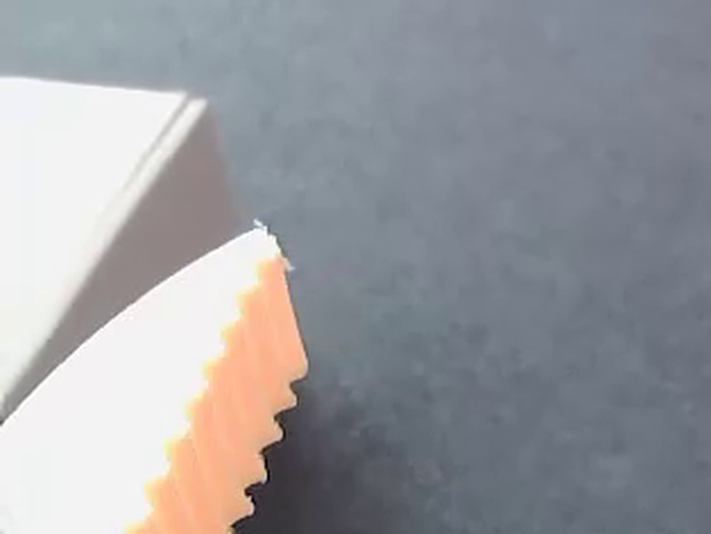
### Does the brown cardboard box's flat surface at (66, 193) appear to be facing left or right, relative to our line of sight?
Left.

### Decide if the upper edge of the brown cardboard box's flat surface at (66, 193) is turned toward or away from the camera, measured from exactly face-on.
Away from the camera.

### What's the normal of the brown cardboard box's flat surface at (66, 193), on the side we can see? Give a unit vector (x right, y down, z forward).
(-0.12, -0.76, -0.63)

